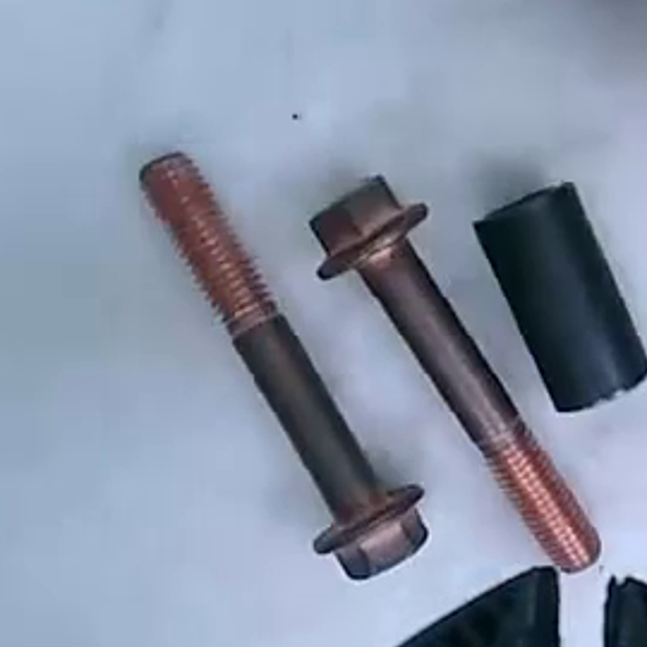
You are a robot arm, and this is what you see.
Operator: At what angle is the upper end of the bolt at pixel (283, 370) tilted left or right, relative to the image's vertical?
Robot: 31° left
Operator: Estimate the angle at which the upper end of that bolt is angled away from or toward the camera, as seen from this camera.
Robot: 7° away from the camera
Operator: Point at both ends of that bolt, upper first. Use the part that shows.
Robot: (158, 159) and (397, 564)
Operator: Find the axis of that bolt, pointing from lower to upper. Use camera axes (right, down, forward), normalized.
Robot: [-0.48, -0.87, 0.13]
